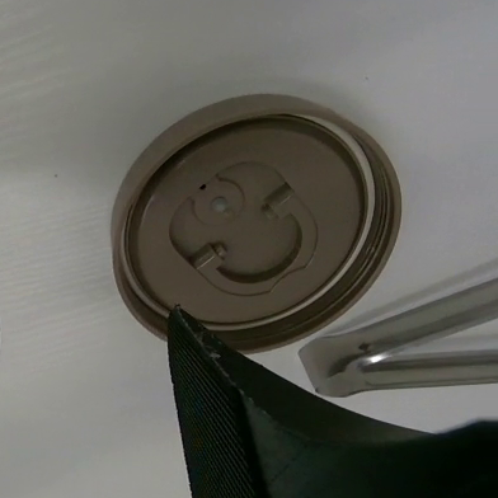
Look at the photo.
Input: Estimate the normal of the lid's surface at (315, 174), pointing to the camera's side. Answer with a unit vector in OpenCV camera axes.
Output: [0.29, 0.56, -0.78]
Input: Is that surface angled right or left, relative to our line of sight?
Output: right
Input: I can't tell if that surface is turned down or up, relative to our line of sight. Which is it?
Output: down
